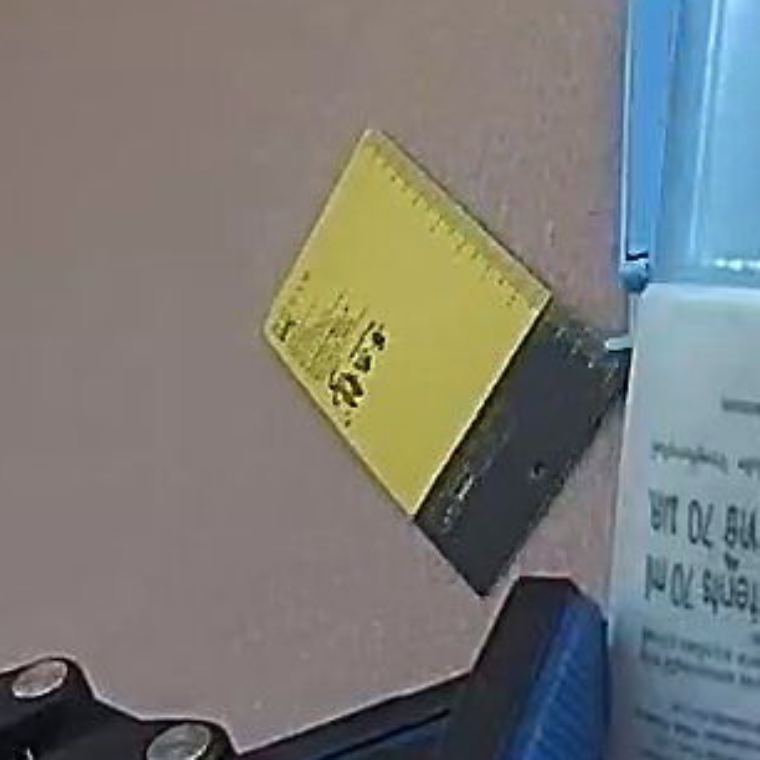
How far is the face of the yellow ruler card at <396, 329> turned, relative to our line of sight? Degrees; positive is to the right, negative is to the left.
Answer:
-48
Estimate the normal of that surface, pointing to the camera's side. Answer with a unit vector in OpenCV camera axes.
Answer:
(-0.73, -0.26, -0.64)
